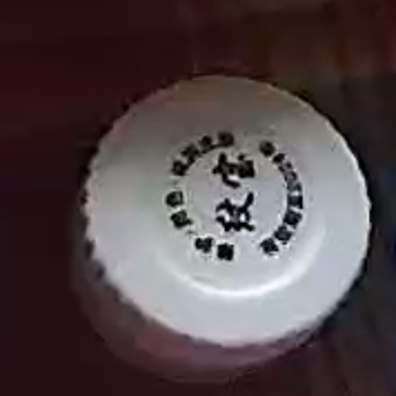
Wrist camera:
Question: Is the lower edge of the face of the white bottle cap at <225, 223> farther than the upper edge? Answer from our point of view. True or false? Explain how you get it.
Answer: Normal (right, down, forward): [0.24, -0.23, -0.94]
Result: false

